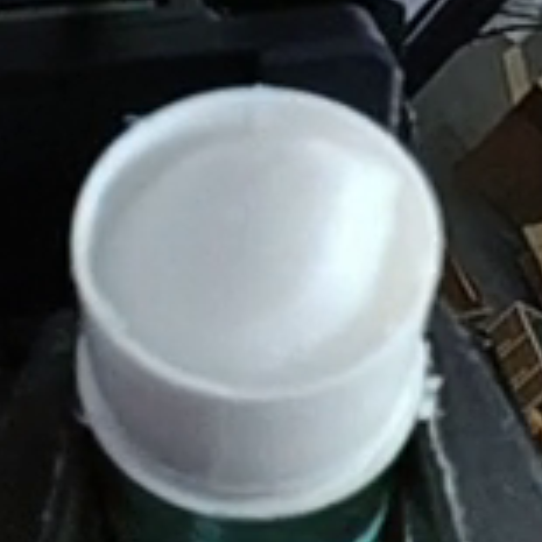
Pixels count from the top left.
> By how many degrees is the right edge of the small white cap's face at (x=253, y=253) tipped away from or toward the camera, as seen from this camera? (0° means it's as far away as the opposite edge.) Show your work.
Normal (right, down, forward): (0.04, -0.21, -0.98)
Result: away by 1°
